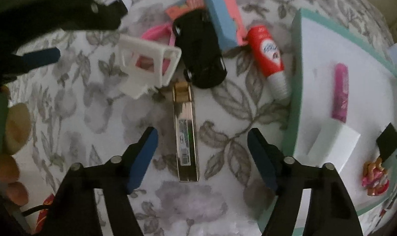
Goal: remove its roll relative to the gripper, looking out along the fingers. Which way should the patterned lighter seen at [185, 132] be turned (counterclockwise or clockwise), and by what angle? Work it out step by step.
Ends: upper [182, 82]; lower [190, 181]
Axis, lower to upper (right, down, forward): (-0.09, -0.99, 0.11)
Fingers: (0.01, -0.44, 0.90)
Result: Turn it 6 deg CW
